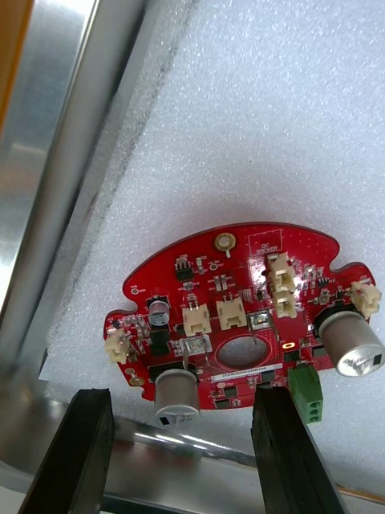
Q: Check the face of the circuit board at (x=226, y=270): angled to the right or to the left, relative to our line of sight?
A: right
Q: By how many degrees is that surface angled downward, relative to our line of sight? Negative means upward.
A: 37
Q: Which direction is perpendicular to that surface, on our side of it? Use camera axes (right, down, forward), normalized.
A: x=0.09, y=0.56, z=-0.83
